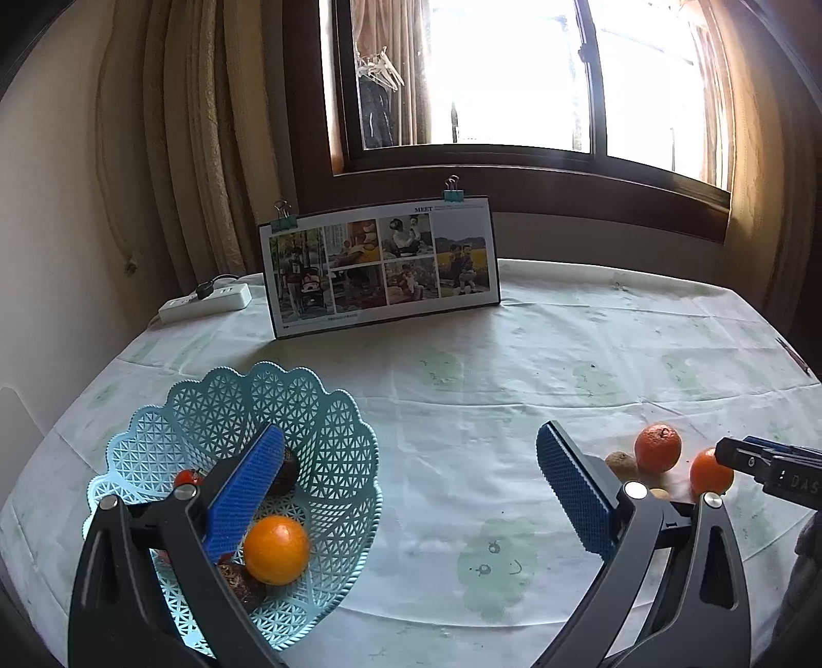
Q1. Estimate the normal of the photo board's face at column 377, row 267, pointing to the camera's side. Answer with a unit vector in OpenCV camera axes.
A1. [0.17, 0.21, -0.96]

